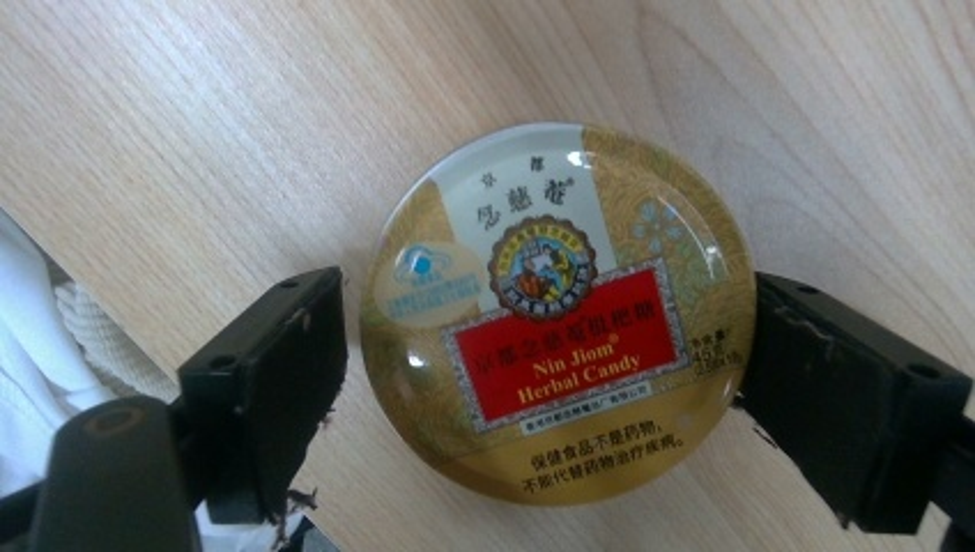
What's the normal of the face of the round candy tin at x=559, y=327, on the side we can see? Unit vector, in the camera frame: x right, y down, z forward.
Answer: x=0.02, y=0.20, z=-0.98
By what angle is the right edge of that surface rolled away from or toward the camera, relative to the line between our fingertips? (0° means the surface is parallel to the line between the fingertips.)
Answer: 1 deg away
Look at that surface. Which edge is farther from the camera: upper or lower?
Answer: Lower
